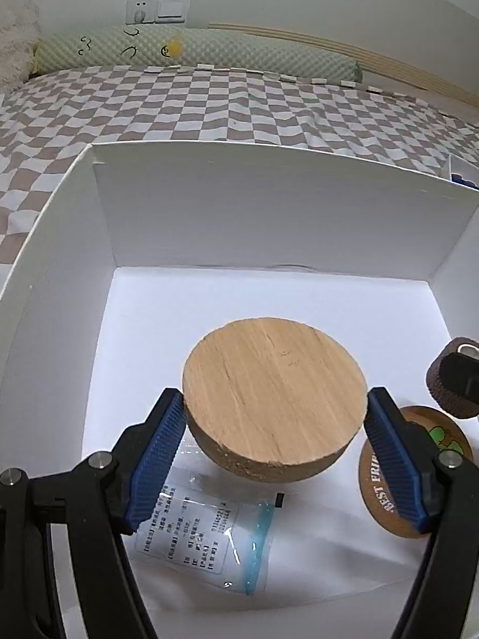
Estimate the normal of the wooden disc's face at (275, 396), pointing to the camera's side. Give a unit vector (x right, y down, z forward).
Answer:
x=0.06, y=-0.74, z=-0.67
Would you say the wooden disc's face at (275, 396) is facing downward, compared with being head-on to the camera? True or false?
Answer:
False.
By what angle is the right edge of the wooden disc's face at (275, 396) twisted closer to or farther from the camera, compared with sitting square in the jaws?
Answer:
6 degrees farther from the camera.
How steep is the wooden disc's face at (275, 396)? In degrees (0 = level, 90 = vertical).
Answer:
15 degrees.
